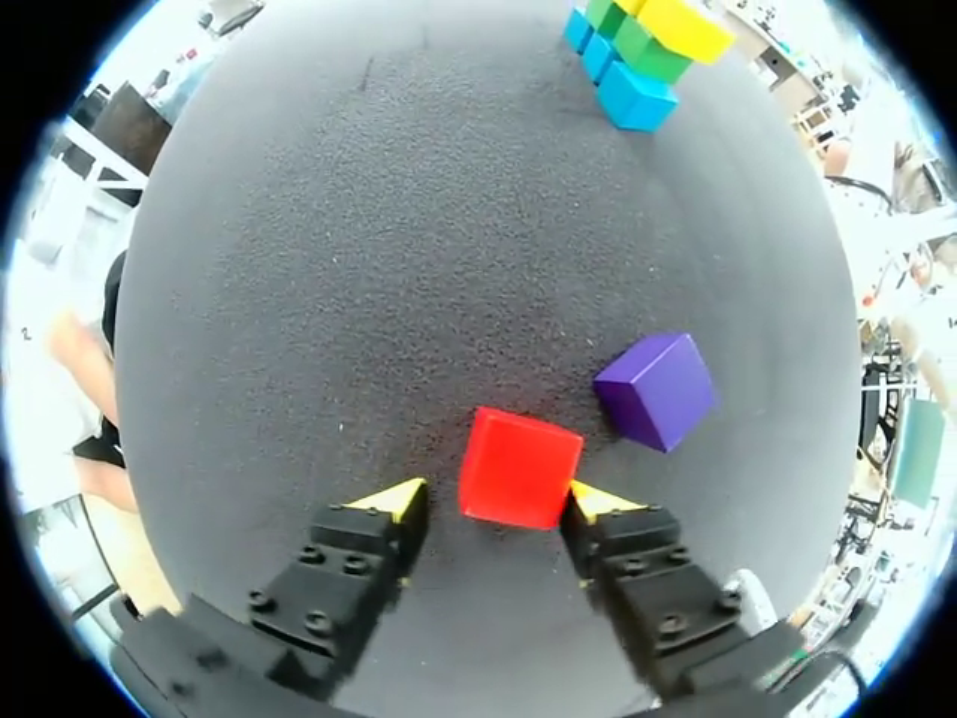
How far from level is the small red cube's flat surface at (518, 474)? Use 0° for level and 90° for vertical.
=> 4°.
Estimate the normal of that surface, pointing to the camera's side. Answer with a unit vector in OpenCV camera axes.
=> [0.04, 0.01, -1.00]
